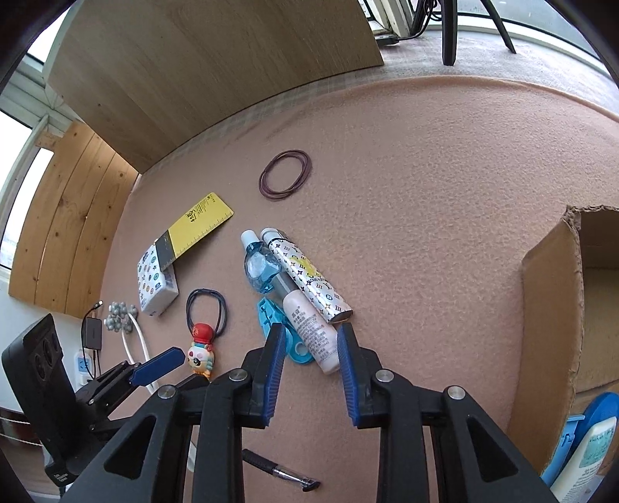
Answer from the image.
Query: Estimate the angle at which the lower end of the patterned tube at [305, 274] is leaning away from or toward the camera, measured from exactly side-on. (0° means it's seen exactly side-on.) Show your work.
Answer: Ends: lower [344, 321]; upper [266, 227]
Axis, upper to lower (right, down, forward): [0.57, 0.64, -0.52]
Result: Toward the camera by 30°
